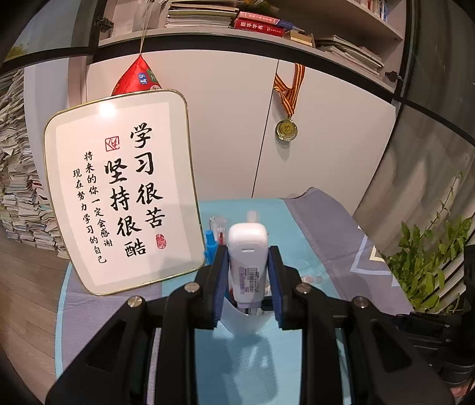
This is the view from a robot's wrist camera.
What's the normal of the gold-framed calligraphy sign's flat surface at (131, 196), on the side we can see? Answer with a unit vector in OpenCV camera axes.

(0.47, 0.20, -0.86)

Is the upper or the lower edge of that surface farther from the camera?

lower

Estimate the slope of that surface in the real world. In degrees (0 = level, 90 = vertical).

65°

